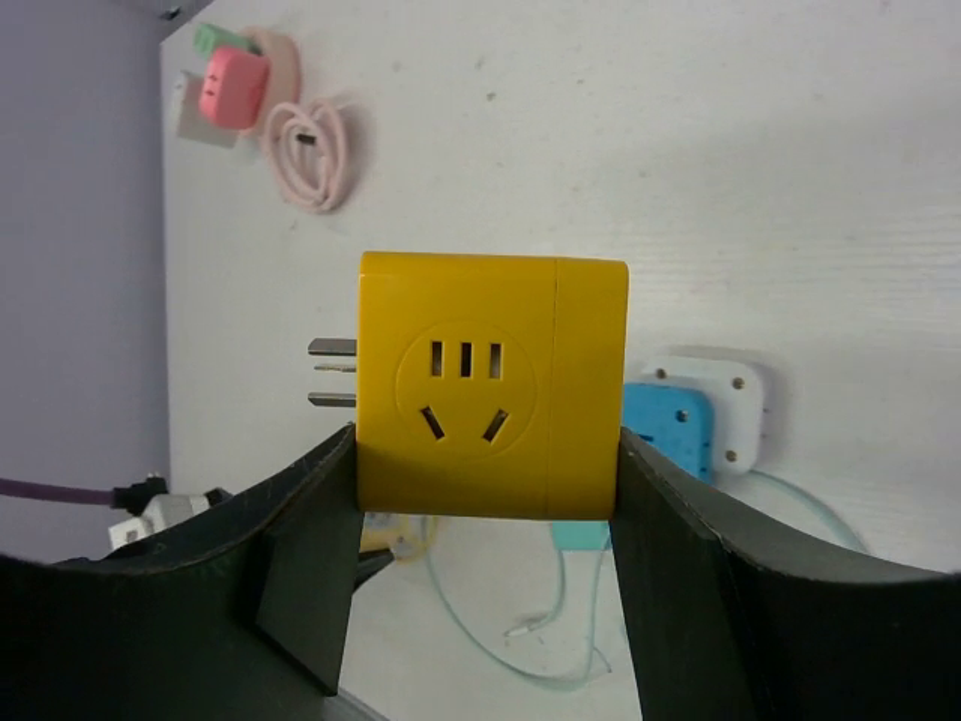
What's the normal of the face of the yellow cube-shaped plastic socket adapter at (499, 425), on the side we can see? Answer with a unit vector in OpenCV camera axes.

x=-0.08, y=0.11, z=-0.99

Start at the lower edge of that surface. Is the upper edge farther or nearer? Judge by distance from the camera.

nearer

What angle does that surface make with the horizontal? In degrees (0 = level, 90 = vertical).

38 degrees

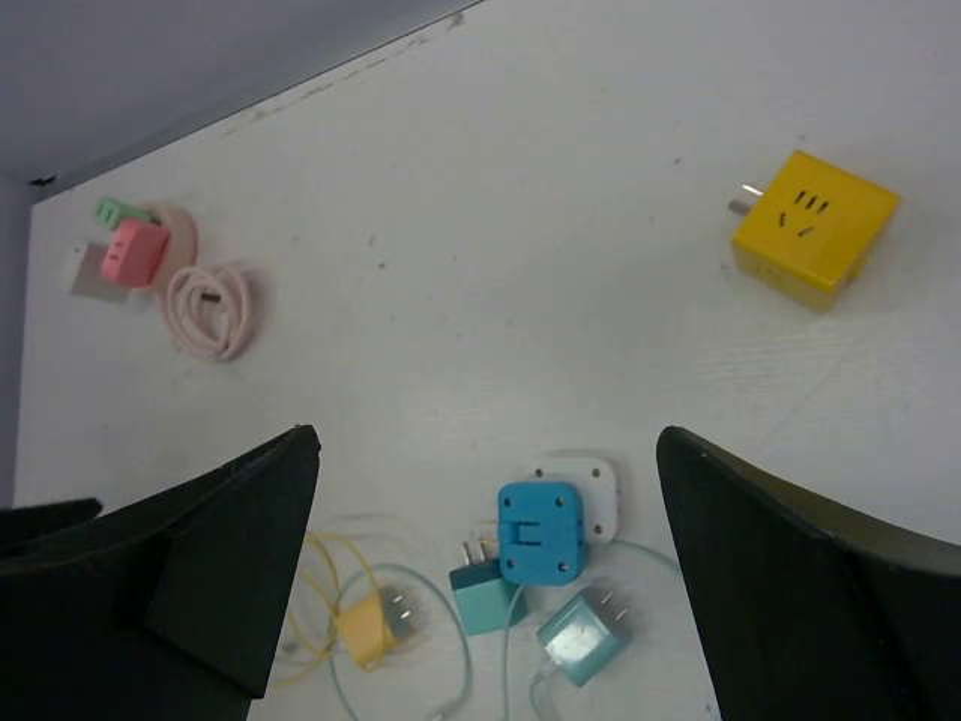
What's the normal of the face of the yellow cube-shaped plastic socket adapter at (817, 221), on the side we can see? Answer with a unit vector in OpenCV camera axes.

x=-0.47, y=-0.16, z=-0.87

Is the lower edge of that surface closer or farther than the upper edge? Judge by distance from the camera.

closer

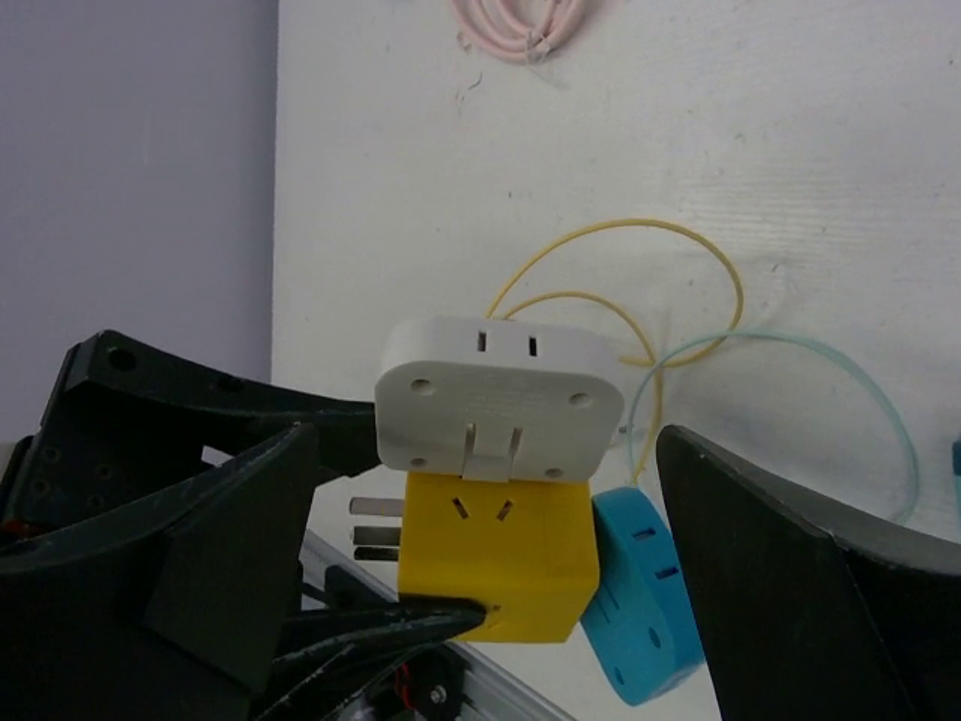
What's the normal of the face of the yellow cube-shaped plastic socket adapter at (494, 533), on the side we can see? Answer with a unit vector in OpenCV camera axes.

x=0.06, y=-0.61, z=-0.79

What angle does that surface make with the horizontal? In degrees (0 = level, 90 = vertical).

61 degrees

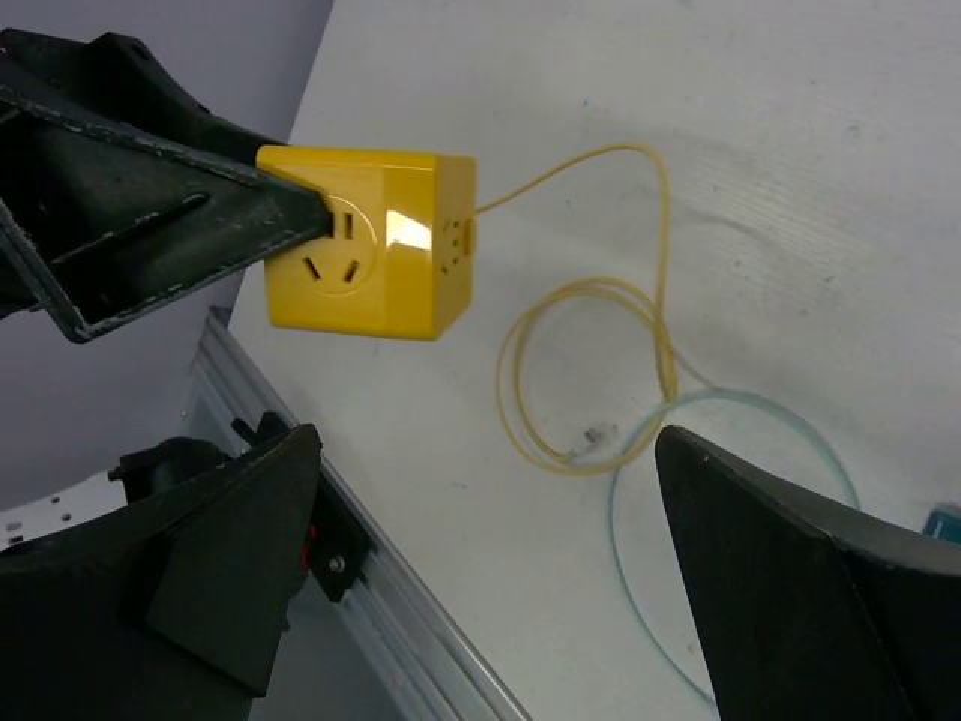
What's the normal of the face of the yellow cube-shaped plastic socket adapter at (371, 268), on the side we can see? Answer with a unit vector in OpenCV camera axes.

x=-0.18, y=0.24, z=-0.95

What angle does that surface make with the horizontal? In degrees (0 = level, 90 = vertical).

37 degrees

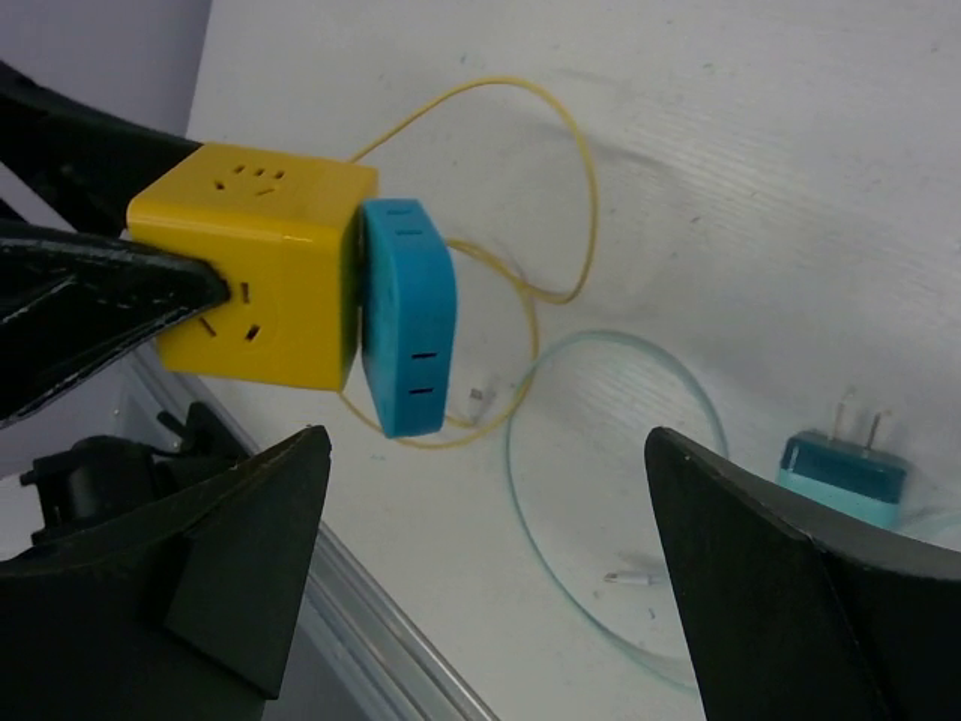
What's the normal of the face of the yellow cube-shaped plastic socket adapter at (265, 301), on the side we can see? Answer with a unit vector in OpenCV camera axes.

x=-0.02, y=0.56, z=-0.83

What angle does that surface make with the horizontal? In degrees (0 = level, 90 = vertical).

49 degrees

